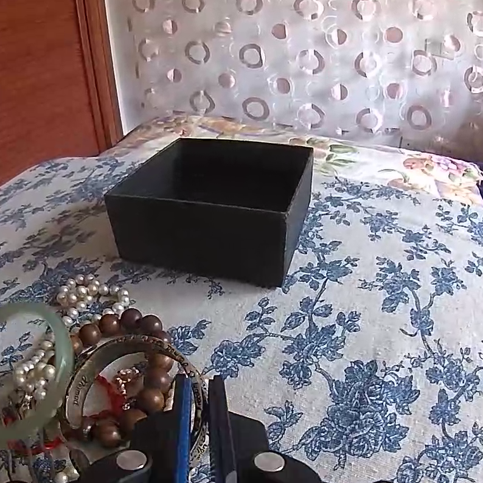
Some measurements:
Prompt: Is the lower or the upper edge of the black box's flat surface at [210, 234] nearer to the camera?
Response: upper

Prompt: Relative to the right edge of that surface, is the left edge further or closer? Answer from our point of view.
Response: further

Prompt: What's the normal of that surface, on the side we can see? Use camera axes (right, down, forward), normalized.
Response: (-0.29, 0.53, -0.80)

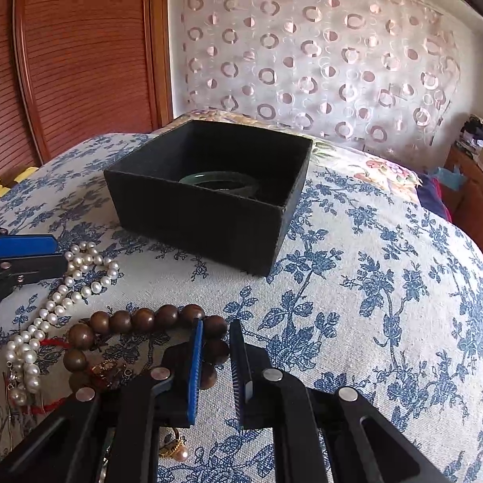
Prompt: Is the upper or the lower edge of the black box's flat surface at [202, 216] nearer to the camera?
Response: upper

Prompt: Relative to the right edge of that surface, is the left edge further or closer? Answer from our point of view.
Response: further

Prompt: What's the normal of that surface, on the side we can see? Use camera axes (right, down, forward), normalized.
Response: (-0.37, 0.63, -0.69)

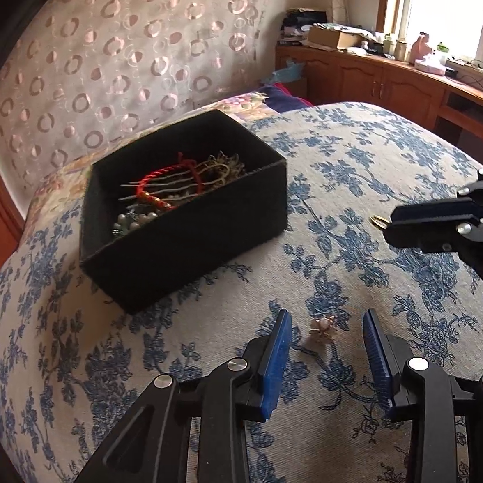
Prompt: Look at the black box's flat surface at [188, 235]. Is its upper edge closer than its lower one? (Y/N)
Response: Y

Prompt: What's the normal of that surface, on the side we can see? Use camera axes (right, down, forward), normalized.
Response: (0.44, 0.61, -0.65)

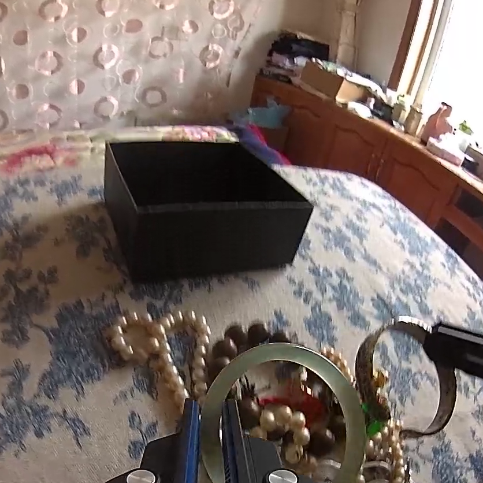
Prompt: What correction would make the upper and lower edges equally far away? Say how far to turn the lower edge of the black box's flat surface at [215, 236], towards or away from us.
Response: turn it 37 degrees towards us

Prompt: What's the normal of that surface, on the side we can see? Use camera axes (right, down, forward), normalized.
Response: (0.43, 0.57, -0.70)

